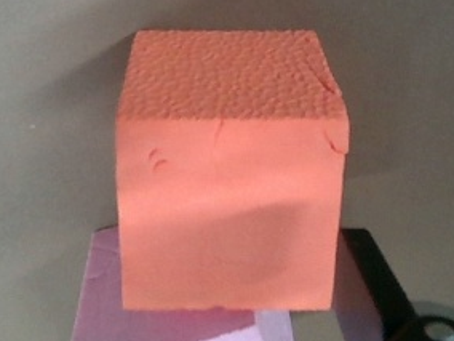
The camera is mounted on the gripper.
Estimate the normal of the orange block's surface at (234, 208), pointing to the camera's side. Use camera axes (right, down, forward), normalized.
x=0.01, y=0.55, z=-0.84
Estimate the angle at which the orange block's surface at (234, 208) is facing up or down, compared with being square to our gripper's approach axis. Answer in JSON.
{"direction": "down", "degrees": 15}
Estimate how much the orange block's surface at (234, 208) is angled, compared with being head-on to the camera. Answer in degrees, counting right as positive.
2
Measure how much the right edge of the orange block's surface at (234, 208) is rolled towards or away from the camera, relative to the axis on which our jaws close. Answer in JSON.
{"direction": "towards", "degrees": 2}
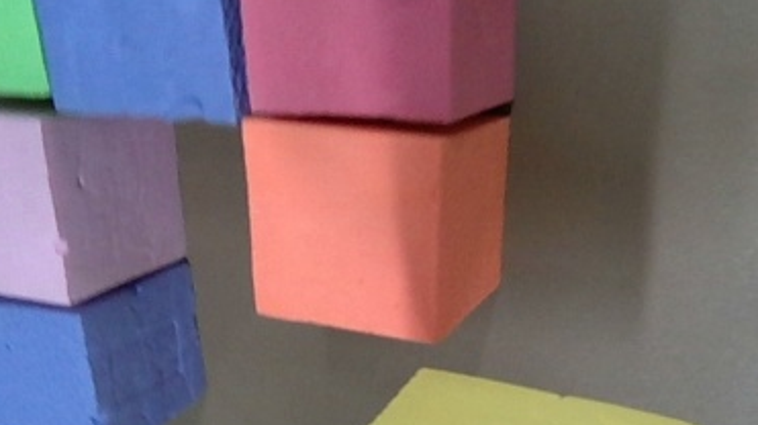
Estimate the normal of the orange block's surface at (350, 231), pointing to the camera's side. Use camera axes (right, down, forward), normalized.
x=-0.43, y=0.21, z=-0.88
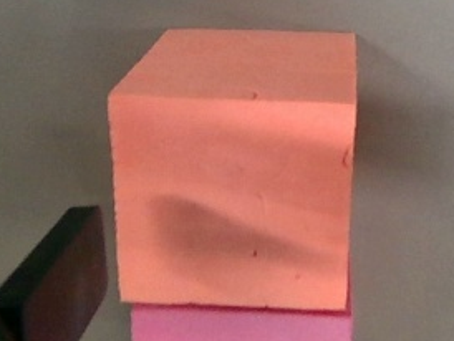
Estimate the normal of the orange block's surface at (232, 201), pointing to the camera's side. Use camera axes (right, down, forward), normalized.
x=-0.18, y=0.47, z=-0.86
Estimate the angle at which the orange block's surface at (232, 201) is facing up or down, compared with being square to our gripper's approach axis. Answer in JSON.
{"direction": "down", "degrees": 5}
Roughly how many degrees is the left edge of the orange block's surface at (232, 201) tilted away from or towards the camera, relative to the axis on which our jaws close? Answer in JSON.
{"direction": "away", "degrees": 2}
